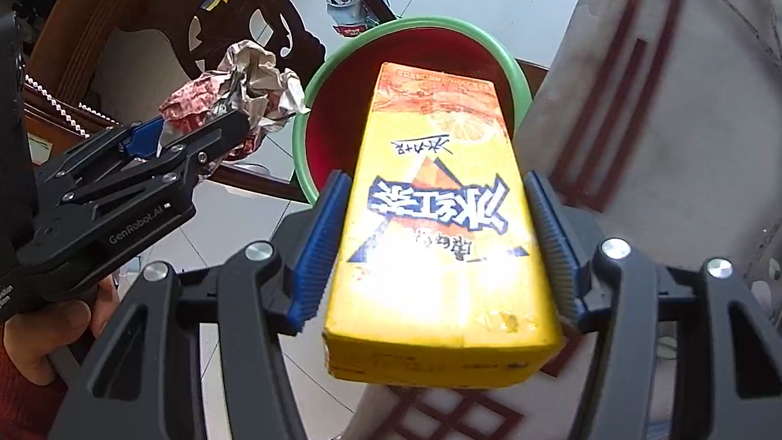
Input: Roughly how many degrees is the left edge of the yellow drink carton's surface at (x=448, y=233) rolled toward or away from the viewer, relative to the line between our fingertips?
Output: 8° toward the viewer
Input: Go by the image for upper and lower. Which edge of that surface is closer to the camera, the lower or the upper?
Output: the lower edge
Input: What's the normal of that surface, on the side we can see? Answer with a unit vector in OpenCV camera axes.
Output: (0.06, -0.63, -0.77)
